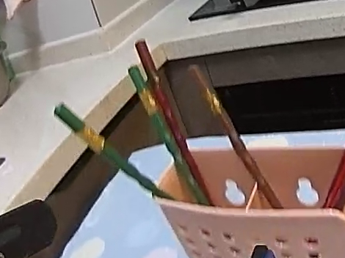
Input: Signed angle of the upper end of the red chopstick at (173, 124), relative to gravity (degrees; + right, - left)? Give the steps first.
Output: Ends: upper (138, 40); lower (212, 206)
Axis, lower to upper (right, down, forward): (-0.42, -0.91, -0.06)
Up: (-0.34, -0.82, -0.46)
Result: -3
